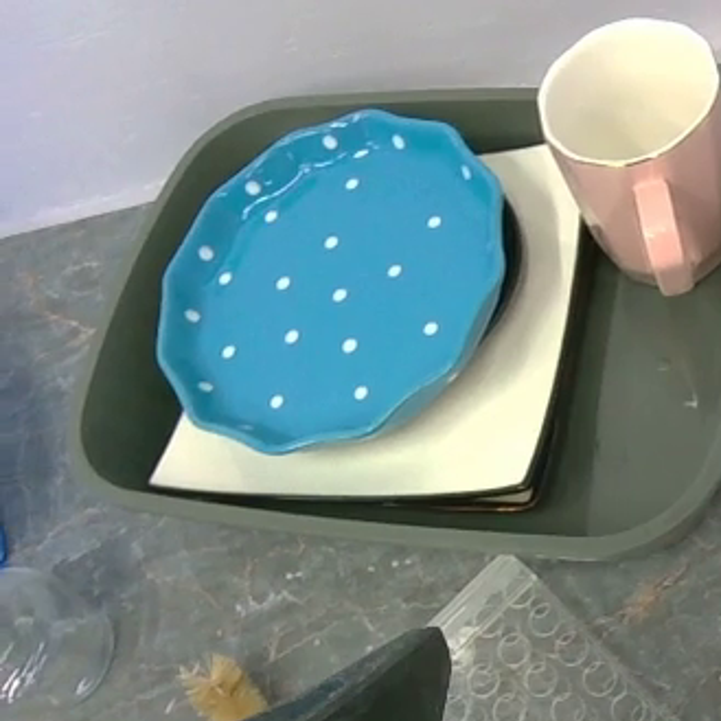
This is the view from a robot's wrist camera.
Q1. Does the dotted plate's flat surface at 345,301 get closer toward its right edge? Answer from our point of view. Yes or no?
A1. yes

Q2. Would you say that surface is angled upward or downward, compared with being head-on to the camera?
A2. upward

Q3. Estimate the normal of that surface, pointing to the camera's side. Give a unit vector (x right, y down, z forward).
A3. [-0.53, -0.45, -0.72]

